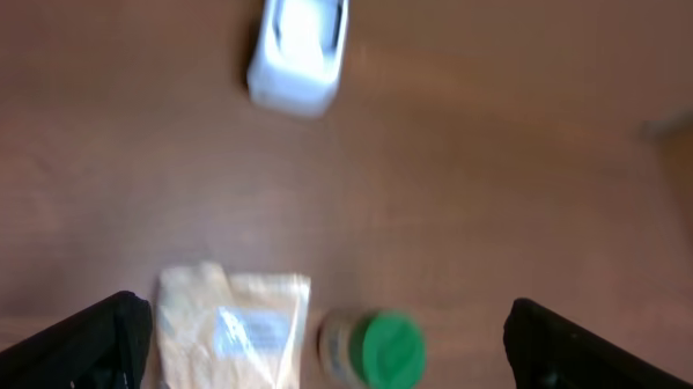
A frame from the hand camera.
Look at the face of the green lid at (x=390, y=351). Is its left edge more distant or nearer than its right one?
Nearer

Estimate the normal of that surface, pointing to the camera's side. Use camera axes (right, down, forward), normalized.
x=0.51, y=-0.26, z=-0.82

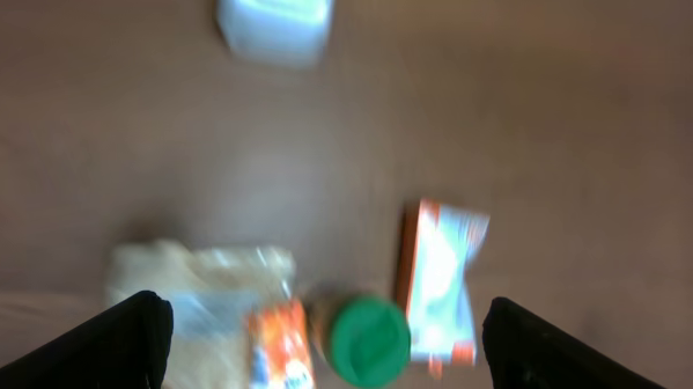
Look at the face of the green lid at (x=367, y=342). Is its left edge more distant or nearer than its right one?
Nearer

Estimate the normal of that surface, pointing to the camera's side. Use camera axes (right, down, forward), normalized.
x=0.37, y=-0.09, z=-0.93

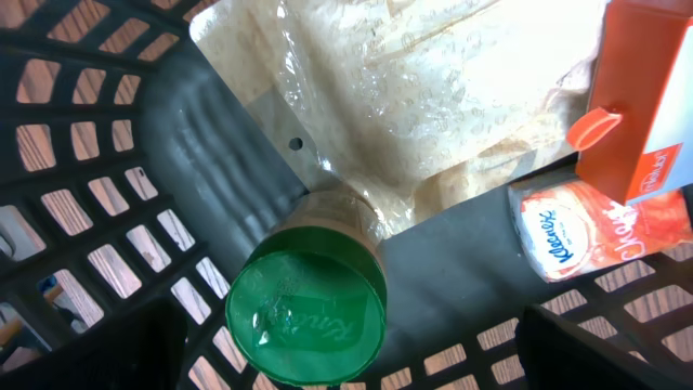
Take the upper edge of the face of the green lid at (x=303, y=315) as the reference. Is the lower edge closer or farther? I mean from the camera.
Farther

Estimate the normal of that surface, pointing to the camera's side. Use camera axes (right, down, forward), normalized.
x=-0.08, y=0.22, z=-0.97

